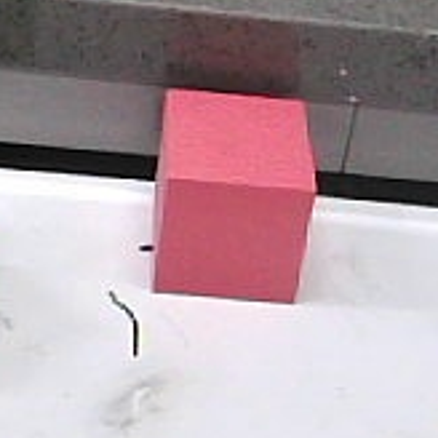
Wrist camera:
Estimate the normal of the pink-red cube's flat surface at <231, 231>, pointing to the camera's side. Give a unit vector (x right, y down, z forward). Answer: x=0.02, y=0.66, z=-0.75
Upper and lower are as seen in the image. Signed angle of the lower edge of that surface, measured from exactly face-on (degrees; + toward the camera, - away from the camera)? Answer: -42
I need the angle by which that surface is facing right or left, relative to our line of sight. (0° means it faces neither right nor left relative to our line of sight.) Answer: 2 degrees right.
